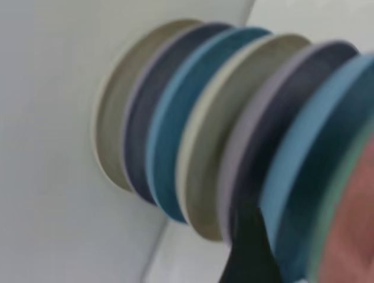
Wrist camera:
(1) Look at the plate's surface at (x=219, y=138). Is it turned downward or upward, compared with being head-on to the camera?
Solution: Down
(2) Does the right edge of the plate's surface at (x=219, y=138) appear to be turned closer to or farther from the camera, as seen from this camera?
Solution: Farther
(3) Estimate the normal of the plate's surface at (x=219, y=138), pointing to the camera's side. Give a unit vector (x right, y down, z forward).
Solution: (0.71, 0.28, -0.64)
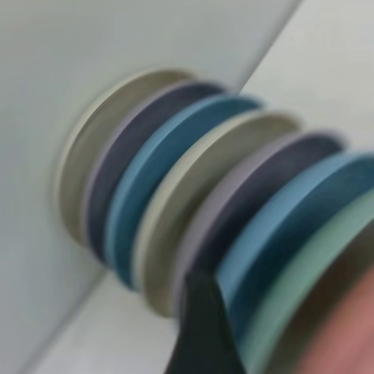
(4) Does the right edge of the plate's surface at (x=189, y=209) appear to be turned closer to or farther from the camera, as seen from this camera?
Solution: Farther
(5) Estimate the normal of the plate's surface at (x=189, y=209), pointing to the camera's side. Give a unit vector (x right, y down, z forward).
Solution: (0.72, 0.42, -0.56)
